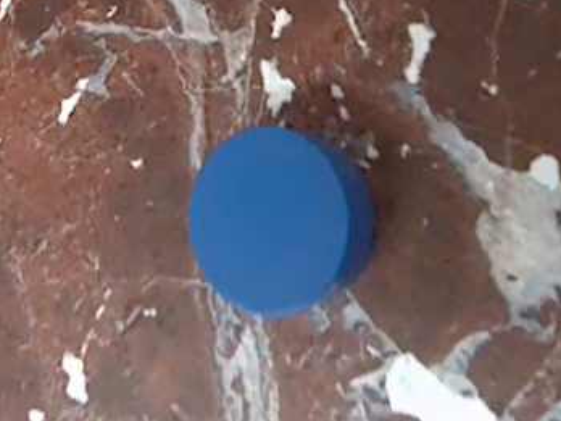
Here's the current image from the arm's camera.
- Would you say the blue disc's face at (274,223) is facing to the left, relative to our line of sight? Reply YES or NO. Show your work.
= Normal (right, down, forward): [-0.35, 0.01, -0.94]
Result: YES
